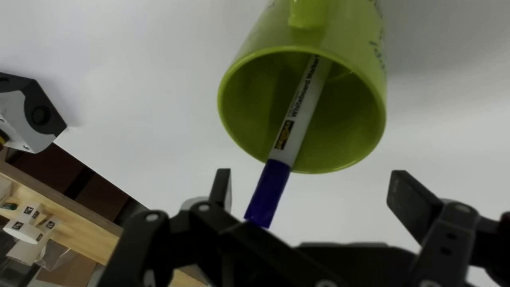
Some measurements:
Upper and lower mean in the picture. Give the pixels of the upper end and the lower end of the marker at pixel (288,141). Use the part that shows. (323,57) and (255,224)
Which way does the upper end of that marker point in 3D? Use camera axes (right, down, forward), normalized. [0.39, -0.88, 0.28]
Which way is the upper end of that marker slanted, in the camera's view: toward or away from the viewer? away from the viewer
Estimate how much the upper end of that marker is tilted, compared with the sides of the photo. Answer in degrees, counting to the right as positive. 22
